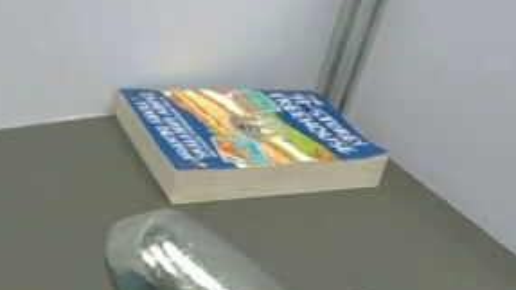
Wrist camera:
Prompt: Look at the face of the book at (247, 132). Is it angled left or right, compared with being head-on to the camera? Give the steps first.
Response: Normal (right, down, forward): (0.23, -0.85, -0.47)
Result: Right

